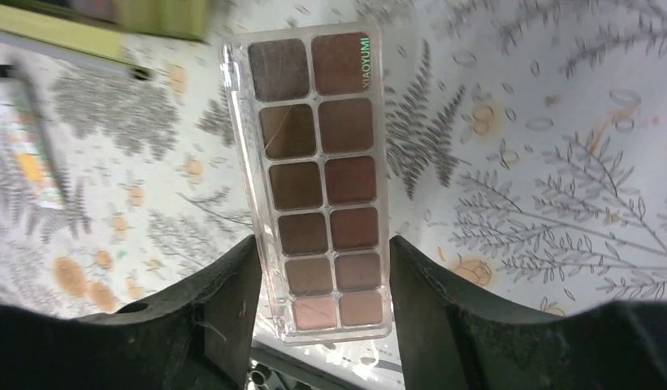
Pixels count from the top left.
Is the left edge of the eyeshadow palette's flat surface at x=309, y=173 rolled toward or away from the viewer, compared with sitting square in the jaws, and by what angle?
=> Toward the viewer by 2°
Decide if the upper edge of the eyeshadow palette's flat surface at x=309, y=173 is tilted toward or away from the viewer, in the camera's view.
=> Toward the viewer
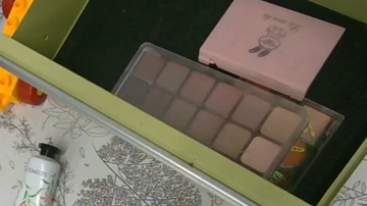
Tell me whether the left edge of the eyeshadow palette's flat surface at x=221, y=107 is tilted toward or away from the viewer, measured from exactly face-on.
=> Away from the viewer
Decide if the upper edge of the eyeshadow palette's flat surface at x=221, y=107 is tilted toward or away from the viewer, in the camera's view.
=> Away from the viewer
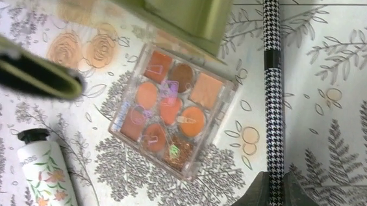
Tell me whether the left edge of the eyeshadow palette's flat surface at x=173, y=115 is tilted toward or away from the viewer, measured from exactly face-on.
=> Away from the viewer
